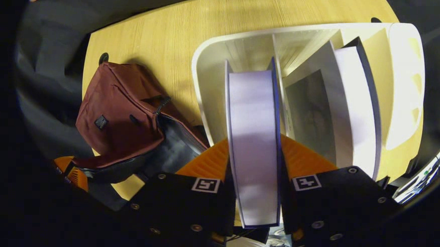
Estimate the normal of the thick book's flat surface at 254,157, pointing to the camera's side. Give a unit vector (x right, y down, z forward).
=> (-0.15, -0.16, -0.98)
